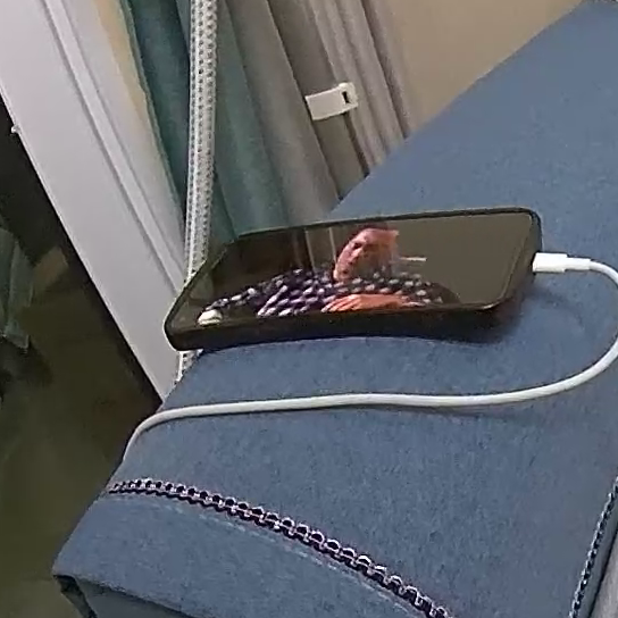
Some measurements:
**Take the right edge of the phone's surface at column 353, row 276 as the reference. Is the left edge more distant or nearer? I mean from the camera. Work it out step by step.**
Normal (right, down, forward): (-0.31, -0.78, -0.55)
Result: more distant

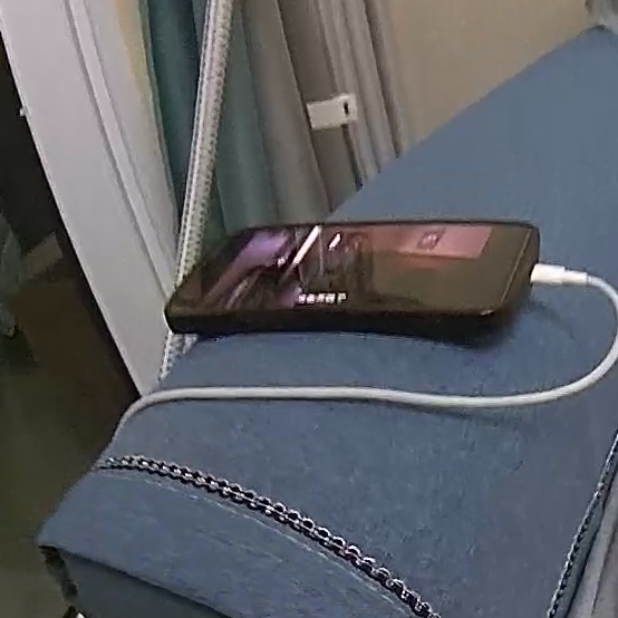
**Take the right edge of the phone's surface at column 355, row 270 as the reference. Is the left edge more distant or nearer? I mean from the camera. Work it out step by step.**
Normal (right, down, forward): (-0.23, -0.81, -0.54)
Result: more distant

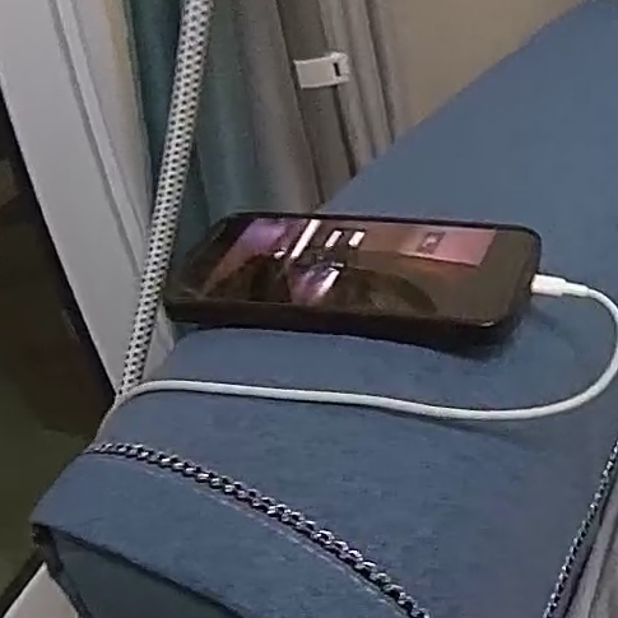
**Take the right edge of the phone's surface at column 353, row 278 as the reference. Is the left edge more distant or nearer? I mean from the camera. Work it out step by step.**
Normal (right, down, forward): (-0.18, -0.80, -0.58)
Result: more distant

